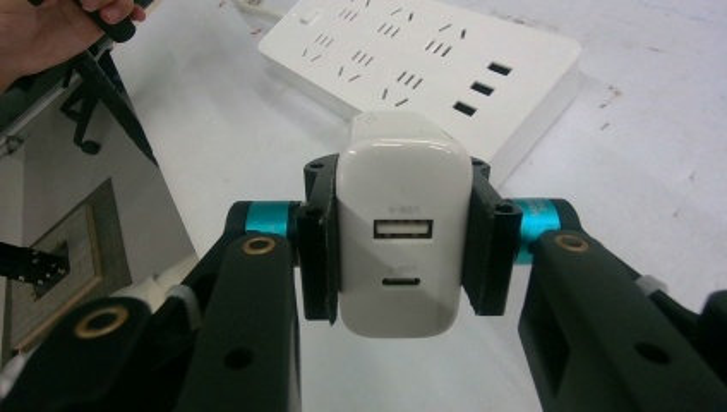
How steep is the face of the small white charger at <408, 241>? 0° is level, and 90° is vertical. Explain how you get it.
Normal (right, down, forward): x=-0.03, y=0.31, z=-0.95
Up: x=-0.39, y=-0.42, z=-0.82
Result: 48°

